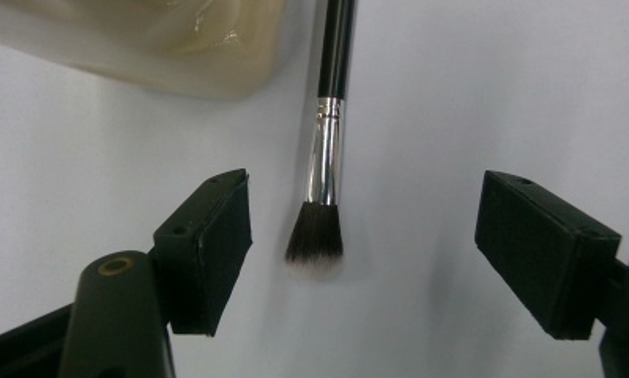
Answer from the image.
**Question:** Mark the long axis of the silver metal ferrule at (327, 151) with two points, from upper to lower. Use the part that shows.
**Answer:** (331, 97) and (322, 204)

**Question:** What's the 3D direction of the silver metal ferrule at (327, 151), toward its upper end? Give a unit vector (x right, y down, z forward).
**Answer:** x=0.07, y=-0.99, z=-0.12

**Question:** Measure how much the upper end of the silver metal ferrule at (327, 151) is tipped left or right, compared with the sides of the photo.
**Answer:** 5 degrees right

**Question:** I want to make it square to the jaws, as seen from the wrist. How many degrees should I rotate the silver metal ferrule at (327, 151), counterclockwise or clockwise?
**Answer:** Turn it 5 degrees counterclockwise

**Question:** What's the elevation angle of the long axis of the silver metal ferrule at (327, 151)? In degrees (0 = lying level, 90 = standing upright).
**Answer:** 1 degree

